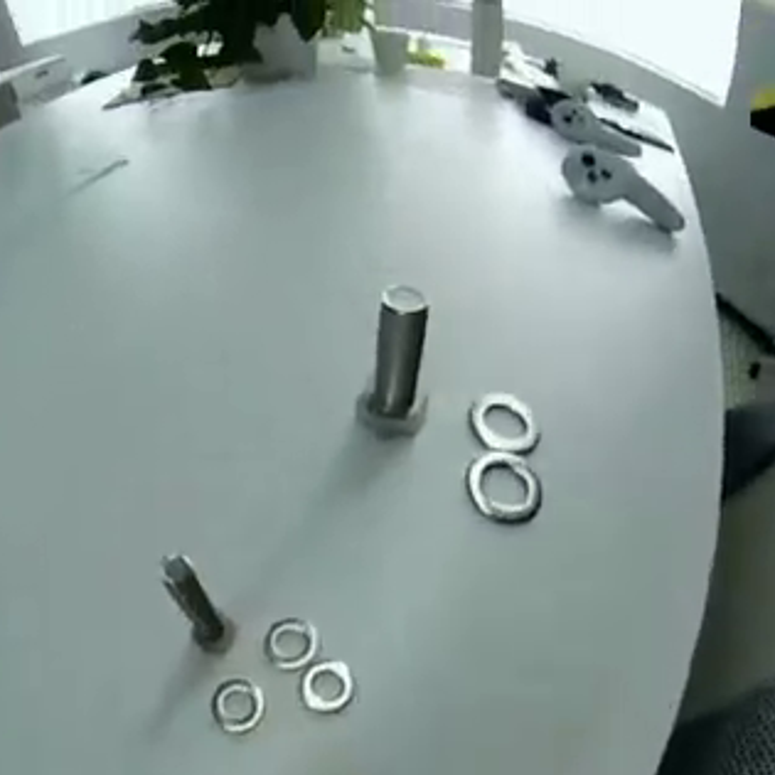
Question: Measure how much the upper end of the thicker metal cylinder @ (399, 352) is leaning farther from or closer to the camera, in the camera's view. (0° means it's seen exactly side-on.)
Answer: 40 degrees closer

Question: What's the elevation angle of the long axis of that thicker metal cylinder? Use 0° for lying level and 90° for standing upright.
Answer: 87 degrees

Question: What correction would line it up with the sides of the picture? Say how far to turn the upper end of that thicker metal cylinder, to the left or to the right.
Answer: turn it 8 degrees left

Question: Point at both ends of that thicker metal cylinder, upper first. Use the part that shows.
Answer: (407, 287) and (389, 418)

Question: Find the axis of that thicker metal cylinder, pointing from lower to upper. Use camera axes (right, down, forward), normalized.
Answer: x=0.11, y=-0.72, z=-0.68

